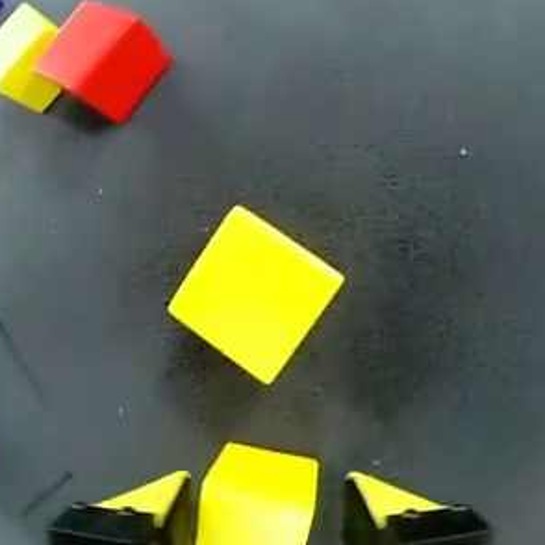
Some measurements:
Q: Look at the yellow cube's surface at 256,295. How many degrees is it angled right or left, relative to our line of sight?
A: 11 deg left.
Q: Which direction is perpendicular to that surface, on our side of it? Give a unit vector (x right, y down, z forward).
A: [-0.15, -0.05, -0.99]
